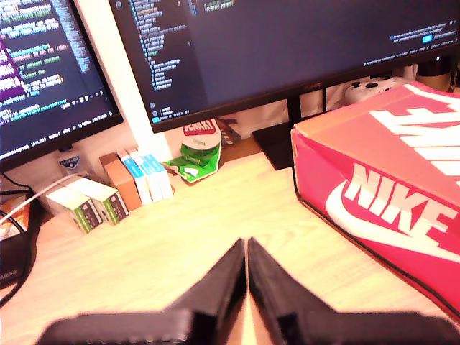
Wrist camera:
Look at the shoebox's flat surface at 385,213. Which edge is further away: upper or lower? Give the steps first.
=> Normal (right, down, forward): (-0.90, 0.29, -0.32)
Result: The lower edge.
